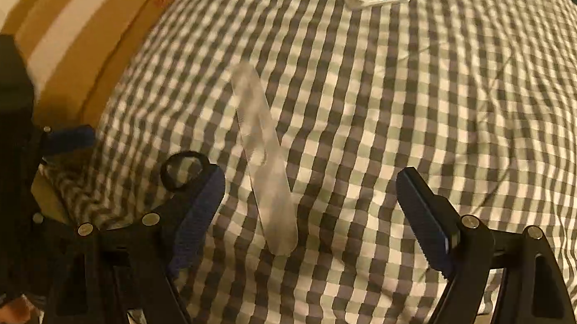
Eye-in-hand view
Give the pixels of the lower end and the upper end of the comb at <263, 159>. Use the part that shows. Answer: <290, 255> and <242, 61>
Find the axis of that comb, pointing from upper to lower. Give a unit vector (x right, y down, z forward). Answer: x=0.26, y=0.92, z=-0.28
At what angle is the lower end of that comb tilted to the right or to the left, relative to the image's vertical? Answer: to the right by 14°
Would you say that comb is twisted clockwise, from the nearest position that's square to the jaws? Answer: no
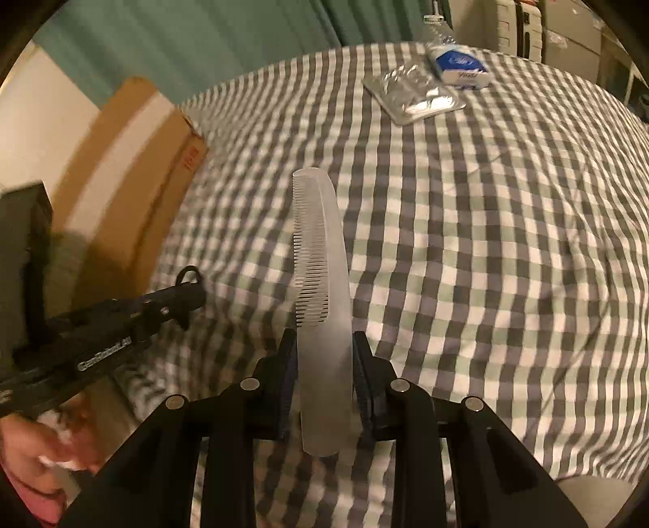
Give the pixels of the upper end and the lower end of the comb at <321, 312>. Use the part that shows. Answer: <312, 167> and <331, 456>
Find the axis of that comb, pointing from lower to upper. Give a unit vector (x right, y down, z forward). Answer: x=-0.07, y=-0.93, z=0.36
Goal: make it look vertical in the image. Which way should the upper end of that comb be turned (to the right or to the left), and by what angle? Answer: turn it to the right by 4°
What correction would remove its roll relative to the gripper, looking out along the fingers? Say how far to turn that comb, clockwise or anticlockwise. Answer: turn it clockwise by 5°
